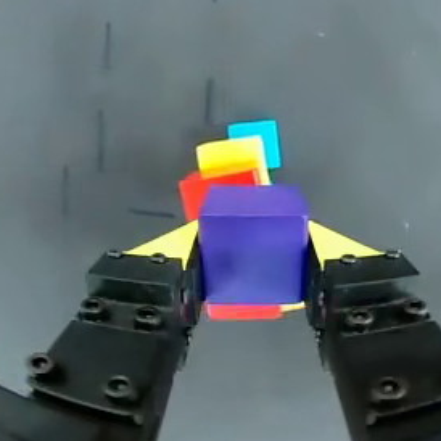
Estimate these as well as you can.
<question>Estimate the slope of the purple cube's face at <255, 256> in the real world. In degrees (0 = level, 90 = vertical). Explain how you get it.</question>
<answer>Normal (right, down, forward): [-0.11, 0.42, -0.90]
Up: [-0.11, 0.30, -0.95]
Result: 7 deg</answer>
